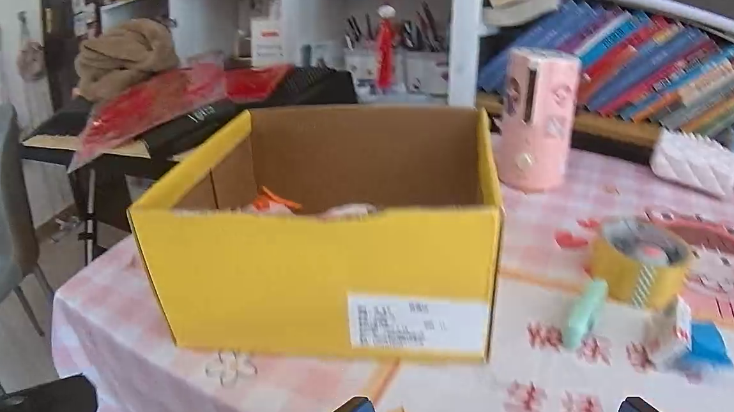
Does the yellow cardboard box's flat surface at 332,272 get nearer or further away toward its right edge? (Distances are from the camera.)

Nearer

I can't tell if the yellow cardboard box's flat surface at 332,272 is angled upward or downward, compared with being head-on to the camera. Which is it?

Down

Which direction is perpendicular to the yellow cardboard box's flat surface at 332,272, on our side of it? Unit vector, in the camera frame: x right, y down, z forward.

x=-0.16, y=0.46, z=-0.87

